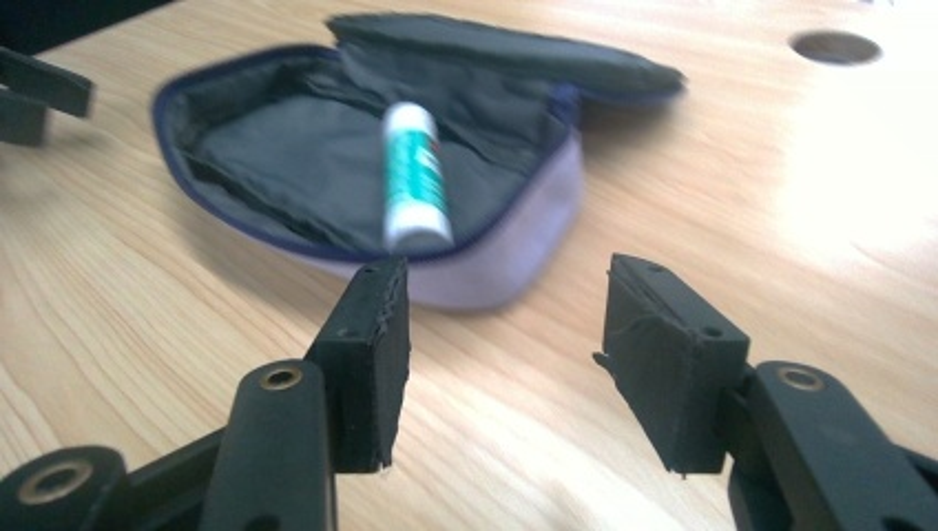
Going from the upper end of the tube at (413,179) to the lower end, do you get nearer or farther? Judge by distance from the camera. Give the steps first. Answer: Ends: lower (417,252); upper (408,102)
Axis, upper to lower (right, down, forward): x=0.11, y=0.72, z=-0.68
Result: nearer
